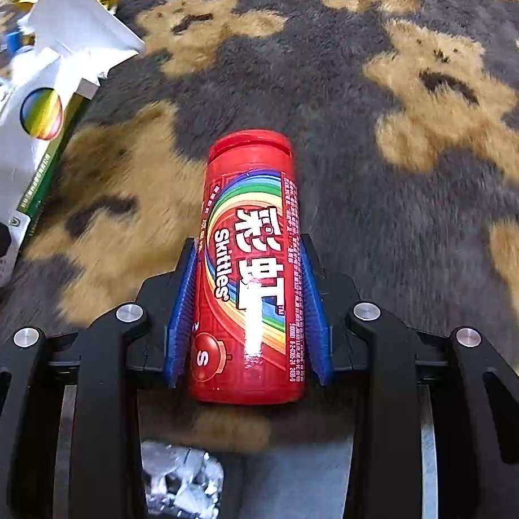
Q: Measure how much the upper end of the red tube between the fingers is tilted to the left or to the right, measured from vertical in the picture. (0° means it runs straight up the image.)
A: Right by 2°.
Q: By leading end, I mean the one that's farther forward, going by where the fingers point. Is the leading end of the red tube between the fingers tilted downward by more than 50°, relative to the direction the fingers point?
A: No.
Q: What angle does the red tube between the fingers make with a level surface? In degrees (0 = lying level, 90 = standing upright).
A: 4°.
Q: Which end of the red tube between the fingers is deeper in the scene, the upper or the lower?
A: Upper.
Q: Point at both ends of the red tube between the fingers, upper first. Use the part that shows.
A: (256, 129) and (244, 404)
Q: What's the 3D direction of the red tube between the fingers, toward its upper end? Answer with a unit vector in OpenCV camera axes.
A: [0.03, -0.95, 0.31]
